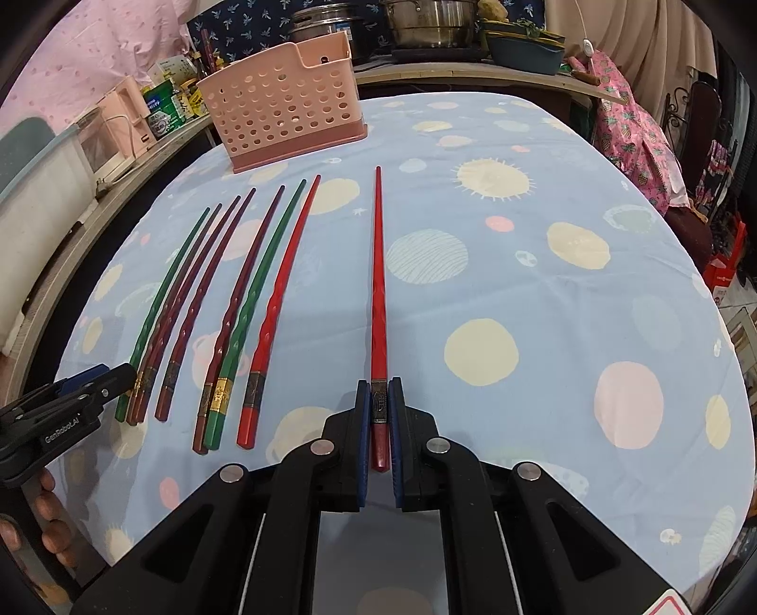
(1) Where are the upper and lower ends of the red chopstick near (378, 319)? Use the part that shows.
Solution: (378, 166) and (379, 471)
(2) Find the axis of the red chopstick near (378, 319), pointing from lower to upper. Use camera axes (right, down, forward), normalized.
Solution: (0.00, -0.78, 0.63)
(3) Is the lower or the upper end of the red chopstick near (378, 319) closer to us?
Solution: lower
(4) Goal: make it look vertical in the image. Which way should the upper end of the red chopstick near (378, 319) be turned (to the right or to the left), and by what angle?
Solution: 0°
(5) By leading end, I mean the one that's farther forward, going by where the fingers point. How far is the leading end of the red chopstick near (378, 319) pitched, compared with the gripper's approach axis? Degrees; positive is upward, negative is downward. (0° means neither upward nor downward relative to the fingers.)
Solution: 38
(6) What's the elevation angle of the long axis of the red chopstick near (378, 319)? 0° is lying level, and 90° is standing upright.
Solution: 2°
